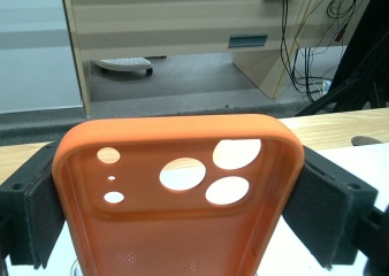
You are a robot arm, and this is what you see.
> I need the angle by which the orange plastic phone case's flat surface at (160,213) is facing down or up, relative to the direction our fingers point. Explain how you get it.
Normal (right, down, forward): x=0.21, y=0.48, z=-0.85
Fingers: x=-0.18, y=-0.32, z=0.93
Result: Down by 10°.
